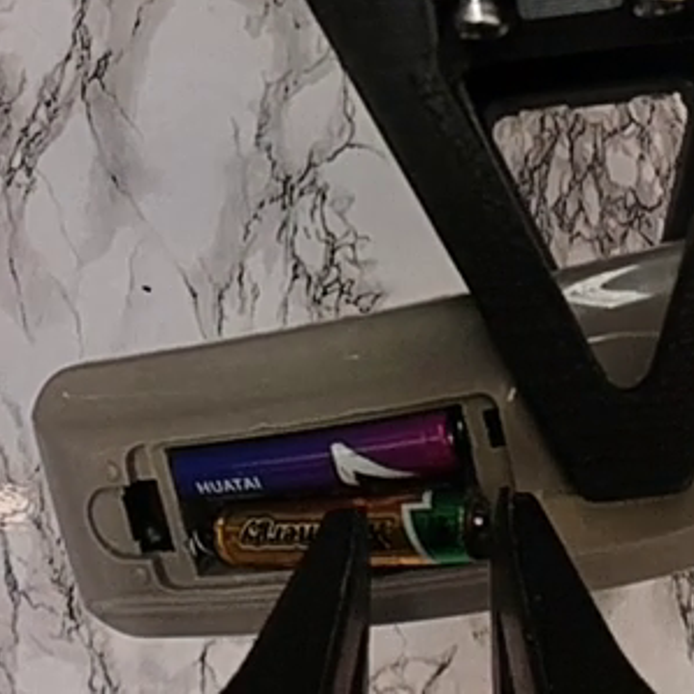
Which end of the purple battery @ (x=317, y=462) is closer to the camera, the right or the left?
right

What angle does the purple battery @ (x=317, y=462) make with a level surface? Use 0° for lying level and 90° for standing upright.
36 deg

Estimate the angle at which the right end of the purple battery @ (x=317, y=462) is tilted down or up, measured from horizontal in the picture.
7 deg up

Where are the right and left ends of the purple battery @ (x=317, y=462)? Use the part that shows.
(x=462, y=441) and (x=171, y=476)

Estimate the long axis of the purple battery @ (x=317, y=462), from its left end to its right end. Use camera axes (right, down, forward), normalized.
[0.95, -0.17, -0.26]

